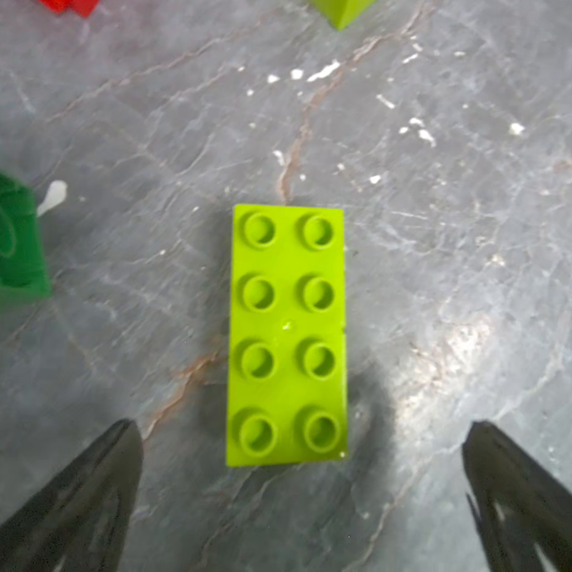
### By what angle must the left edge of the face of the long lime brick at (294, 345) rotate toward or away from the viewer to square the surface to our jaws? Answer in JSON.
{"turn": "away", "degrees": 9}

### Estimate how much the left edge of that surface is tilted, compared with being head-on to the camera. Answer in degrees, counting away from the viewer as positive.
-8

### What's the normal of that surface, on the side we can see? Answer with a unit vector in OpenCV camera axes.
x=0.11, y=-0.11, z=-0.99

